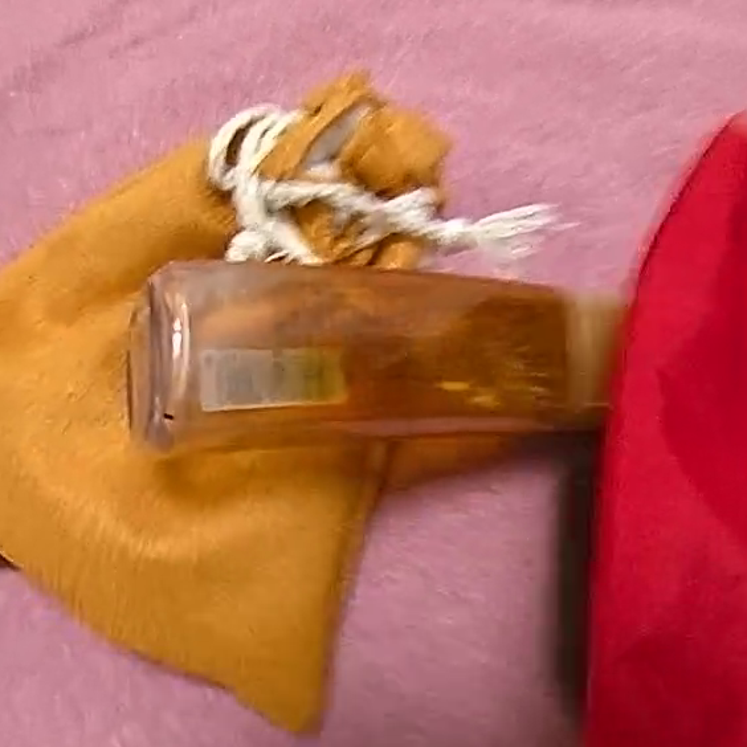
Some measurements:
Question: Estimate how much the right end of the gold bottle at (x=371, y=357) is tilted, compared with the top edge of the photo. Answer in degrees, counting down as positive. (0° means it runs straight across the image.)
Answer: -1

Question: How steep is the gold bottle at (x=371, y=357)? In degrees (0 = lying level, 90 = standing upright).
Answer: 22°

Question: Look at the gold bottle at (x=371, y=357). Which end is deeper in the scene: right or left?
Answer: Right

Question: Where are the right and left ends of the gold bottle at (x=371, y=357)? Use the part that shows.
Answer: (x=617, y=361) and (x=128, y=372)

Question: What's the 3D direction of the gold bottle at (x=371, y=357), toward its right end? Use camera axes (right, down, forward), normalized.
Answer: x=0.94, y=0.00, z=0.33

